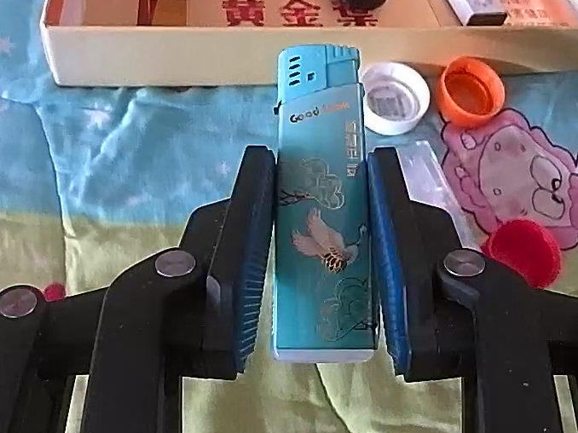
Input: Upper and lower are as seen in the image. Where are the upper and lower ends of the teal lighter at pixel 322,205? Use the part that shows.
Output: 316,47 and 328,361
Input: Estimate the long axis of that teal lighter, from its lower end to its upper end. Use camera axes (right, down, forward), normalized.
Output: (0.00, -0.95, 0.32)
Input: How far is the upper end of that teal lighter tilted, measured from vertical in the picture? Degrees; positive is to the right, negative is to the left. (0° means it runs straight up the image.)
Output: -2
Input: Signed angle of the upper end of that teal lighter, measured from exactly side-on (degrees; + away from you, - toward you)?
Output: 22
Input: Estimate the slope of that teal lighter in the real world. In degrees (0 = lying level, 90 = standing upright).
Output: 8°.
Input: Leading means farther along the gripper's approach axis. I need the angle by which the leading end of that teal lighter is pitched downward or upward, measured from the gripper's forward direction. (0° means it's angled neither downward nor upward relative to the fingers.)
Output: Up by 35°.
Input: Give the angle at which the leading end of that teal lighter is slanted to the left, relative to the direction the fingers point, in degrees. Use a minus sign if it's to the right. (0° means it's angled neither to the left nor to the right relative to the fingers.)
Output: 2
